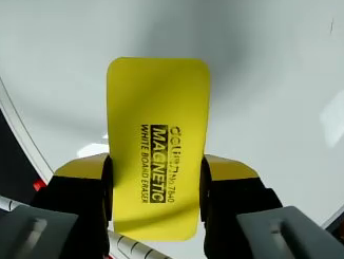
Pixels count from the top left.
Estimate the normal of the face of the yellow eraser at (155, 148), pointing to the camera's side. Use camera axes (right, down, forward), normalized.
x=0.05, y=0.25, z=-0.97
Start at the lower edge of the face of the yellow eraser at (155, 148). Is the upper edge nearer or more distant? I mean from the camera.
Nearer
